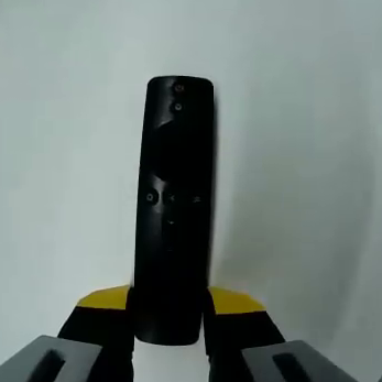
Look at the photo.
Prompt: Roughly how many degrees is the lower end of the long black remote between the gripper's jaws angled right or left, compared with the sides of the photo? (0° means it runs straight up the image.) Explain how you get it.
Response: Ends: lower (165, 344); upper (182, 76)
Result: 4 degrees left

